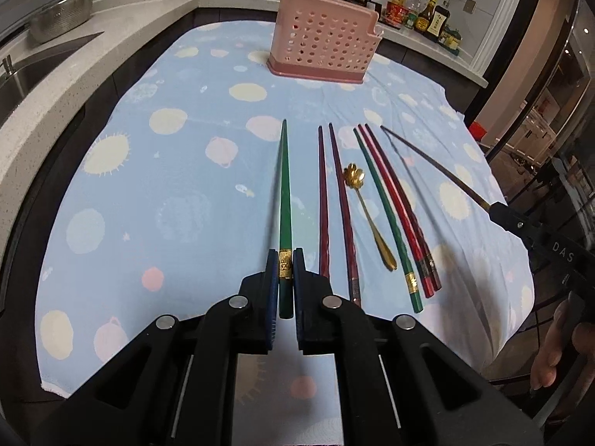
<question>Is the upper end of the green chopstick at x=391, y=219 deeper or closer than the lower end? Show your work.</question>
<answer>Ends: upper x=353, y=128; lower x=419, y=312
Axis, lower to upper (right, down, forward): [-0.14, -0.88, 0.46]
Result: Deeper</answer>
